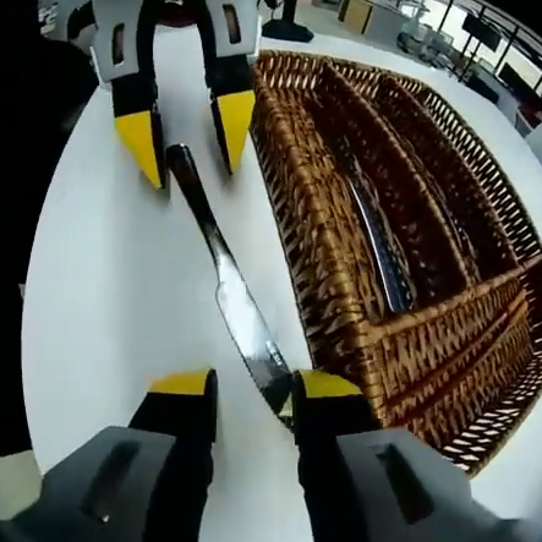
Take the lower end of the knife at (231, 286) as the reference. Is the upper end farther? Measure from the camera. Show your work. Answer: Ends: upper (175, 144); lower (293, 425)
Axis, lower to upper (right, down, forward): x=-0.42, y=-0.86, z=0.29
Result: Yes.
